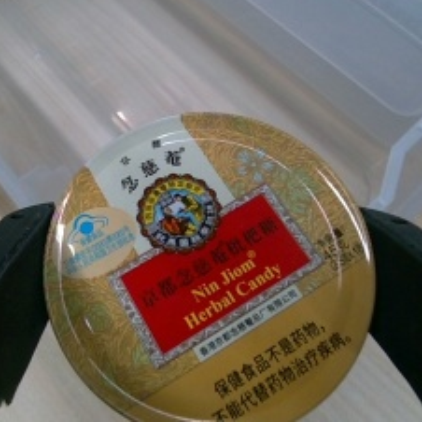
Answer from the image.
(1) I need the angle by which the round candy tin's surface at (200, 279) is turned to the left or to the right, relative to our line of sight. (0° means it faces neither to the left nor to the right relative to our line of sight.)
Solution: Right by 3 degrees.
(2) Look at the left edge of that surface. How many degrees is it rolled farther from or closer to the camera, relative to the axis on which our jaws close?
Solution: Farther by 3 degrees.
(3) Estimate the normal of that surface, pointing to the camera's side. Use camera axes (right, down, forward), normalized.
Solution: [0.07, -0.29, -0.95]
